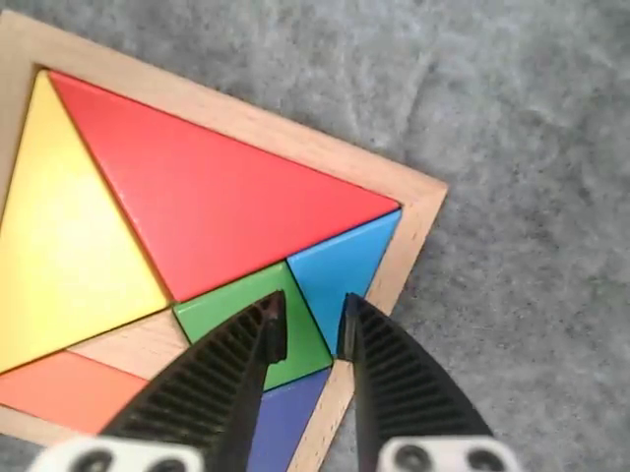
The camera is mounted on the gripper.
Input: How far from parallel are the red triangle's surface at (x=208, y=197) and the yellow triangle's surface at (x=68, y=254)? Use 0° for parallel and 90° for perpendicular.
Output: 1 deg.
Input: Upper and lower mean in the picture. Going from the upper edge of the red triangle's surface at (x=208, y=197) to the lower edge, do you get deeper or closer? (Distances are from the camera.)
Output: Deeper.
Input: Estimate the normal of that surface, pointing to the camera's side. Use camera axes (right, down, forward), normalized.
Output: [0.00, 0.23, -0.97]
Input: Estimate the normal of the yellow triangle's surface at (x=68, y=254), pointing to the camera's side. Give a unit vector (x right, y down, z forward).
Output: [0.02, 0.23, -0.97]
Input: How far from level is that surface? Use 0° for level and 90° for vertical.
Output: 2 deg.
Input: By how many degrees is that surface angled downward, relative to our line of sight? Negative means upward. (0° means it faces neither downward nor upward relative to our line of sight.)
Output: 17
